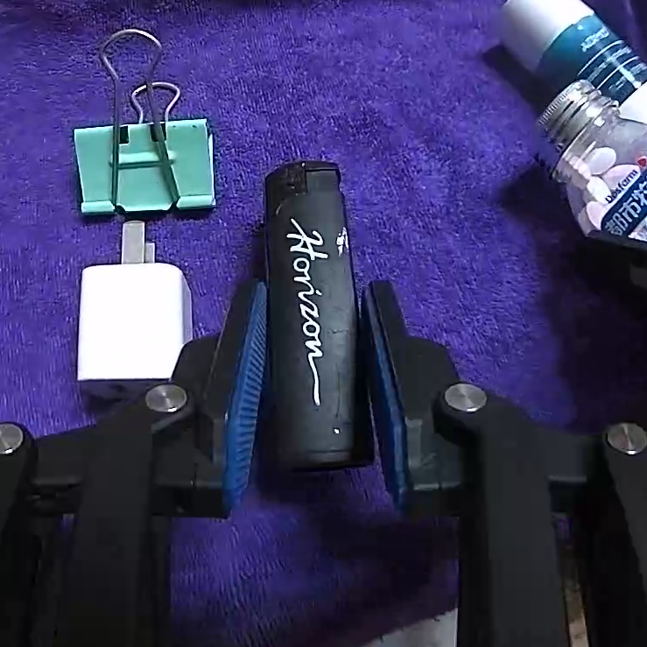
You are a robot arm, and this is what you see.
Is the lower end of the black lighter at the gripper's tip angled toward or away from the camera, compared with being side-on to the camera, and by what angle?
18 degrees toward

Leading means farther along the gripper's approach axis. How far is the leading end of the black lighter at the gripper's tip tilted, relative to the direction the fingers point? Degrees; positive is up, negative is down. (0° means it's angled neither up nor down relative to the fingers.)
42

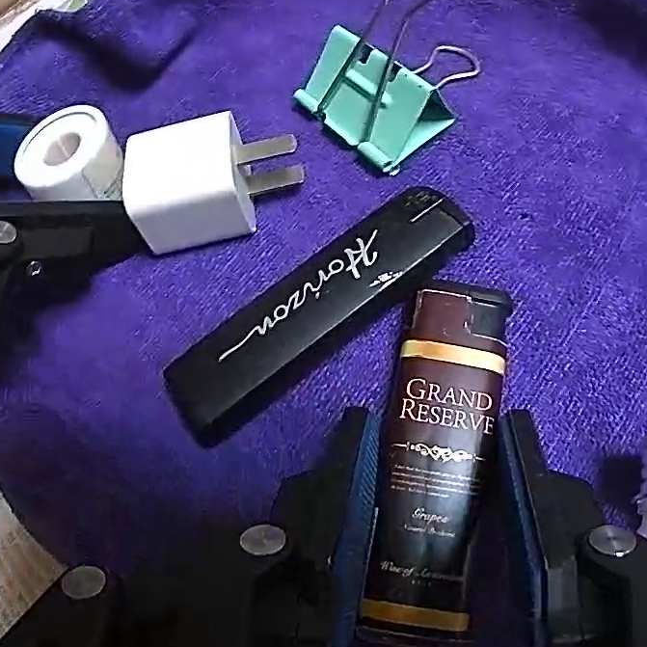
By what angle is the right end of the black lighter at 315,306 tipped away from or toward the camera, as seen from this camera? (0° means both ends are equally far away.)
7 degrees away

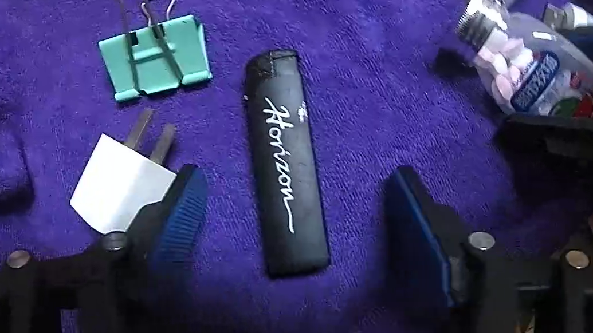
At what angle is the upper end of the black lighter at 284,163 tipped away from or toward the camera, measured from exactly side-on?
11 degrees away

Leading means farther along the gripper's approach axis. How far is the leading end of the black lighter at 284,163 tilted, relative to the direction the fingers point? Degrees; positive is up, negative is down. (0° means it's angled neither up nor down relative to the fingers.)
52

